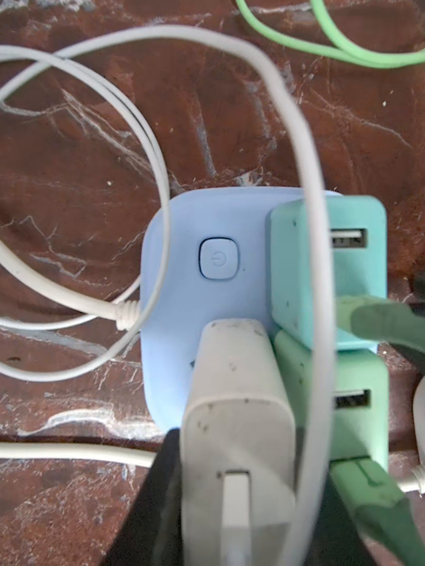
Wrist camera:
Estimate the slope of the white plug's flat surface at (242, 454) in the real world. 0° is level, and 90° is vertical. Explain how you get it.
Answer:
Normal (right, down, forward): x=-0.05, y=0.14, z=-0.99
Up: x=0.03, y=0.21, z=-0.98
Result: 6 degrees
